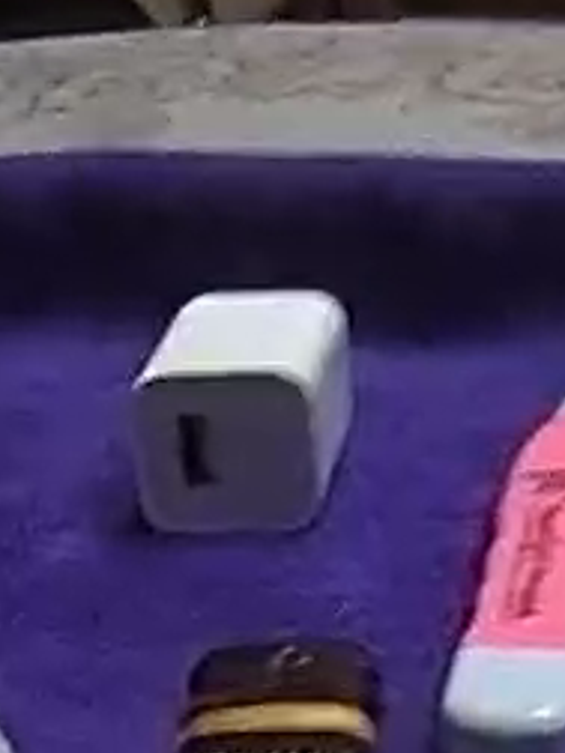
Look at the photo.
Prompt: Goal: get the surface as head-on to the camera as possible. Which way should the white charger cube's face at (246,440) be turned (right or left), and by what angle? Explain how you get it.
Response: Normal (right, down, forward): x=-0.19, y=0.38, z=-0.90
Result: Turn it right by 13°

